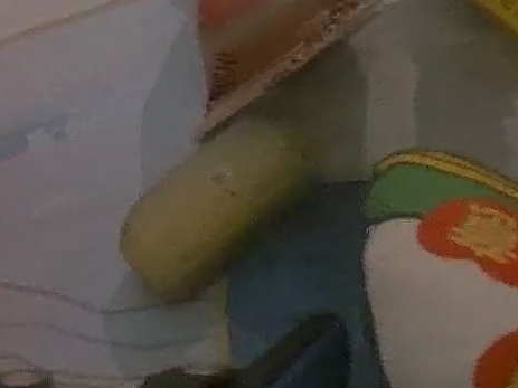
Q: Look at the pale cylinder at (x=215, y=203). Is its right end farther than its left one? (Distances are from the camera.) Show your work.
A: Ends: right (x=295, y=127); left (x=136, y=281)
Axis, left to right (right, down, forward): [0.70, -0.67, 0.25]
Result: yes
